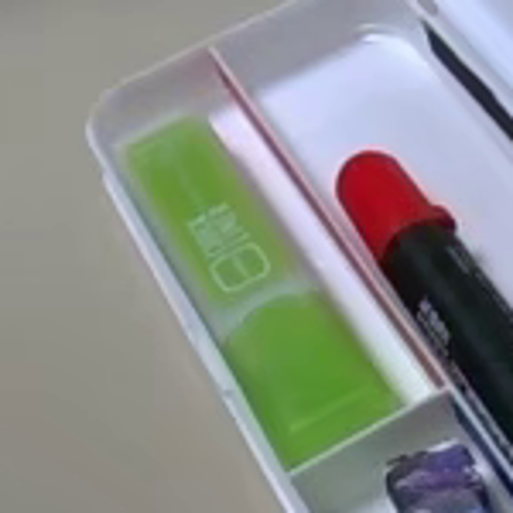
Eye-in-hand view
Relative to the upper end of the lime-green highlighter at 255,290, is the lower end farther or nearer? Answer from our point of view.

nearer

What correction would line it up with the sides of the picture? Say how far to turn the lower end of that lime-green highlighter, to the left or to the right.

turn it left by 30°

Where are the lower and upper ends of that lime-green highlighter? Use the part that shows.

344,442 and 160,127

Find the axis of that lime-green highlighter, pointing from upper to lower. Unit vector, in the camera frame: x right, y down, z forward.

x=0.33, y=0.57, z=-0.75

